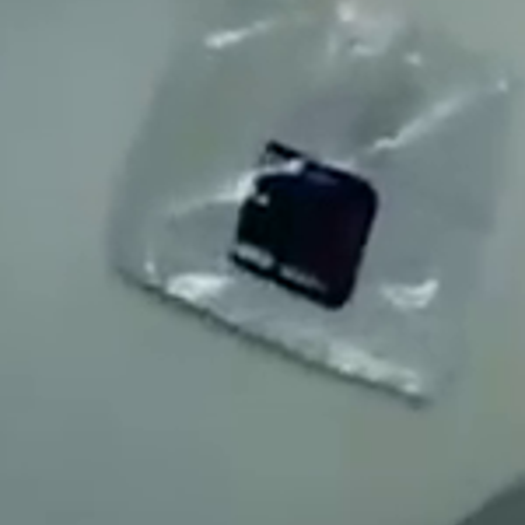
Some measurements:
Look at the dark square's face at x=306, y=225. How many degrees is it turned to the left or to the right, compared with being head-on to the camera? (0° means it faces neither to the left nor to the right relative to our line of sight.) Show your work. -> Normal (right, down, forward): (-0.14, -0.15, -0.98)
Result: 4° left
